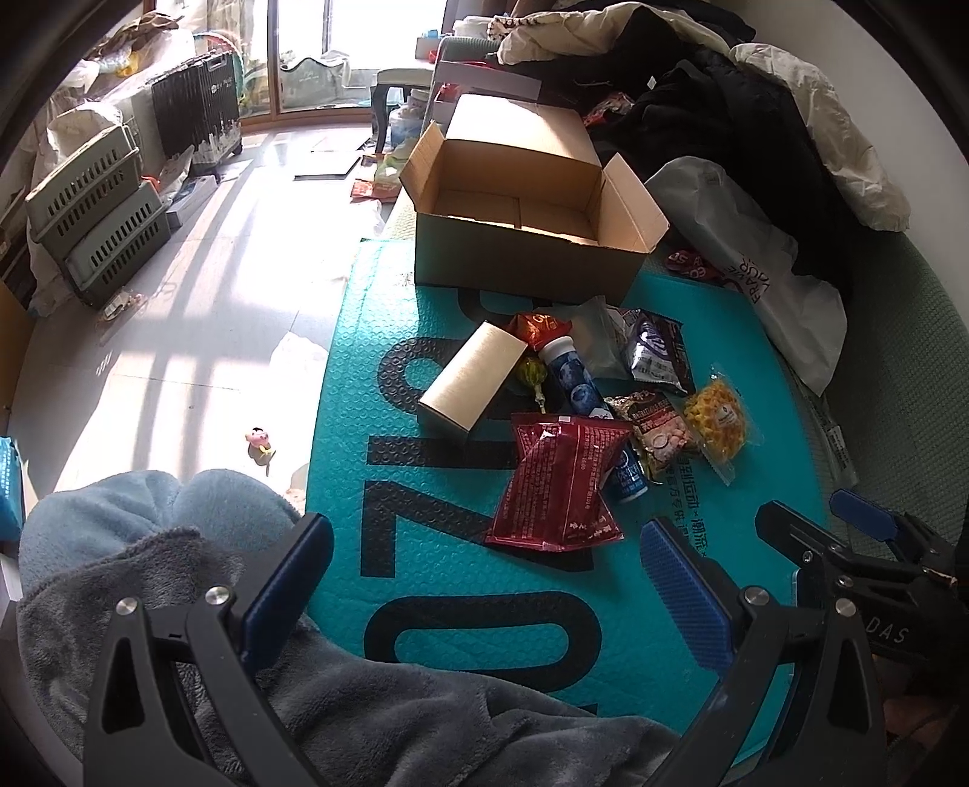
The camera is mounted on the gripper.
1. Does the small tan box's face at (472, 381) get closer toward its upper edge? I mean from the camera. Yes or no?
No
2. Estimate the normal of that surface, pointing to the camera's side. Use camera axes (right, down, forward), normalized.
x=0.20, y=-0.50, z=-0.84
